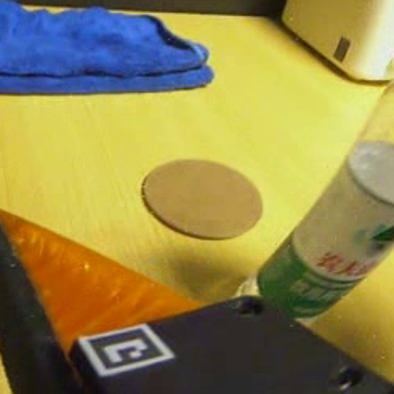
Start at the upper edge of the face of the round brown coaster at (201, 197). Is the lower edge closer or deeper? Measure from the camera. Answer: closer
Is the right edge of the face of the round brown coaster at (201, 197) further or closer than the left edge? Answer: further
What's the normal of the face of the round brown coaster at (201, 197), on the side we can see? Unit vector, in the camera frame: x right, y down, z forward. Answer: (0.32, -0.71, -0.62)
